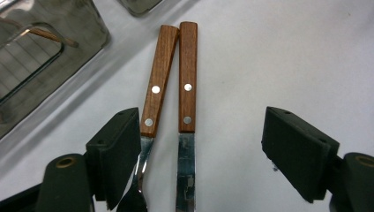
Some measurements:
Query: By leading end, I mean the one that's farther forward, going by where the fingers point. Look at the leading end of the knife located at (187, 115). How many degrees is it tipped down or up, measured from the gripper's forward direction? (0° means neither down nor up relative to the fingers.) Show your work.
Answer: Ends: upper (189, 22); lower (185, 211)
Axis, lower to upper (right, down, forward): (0.02, -0.99, 0.16)
Fingers: (0.00, -0.30, 0.95)
Result: up by 63 deg
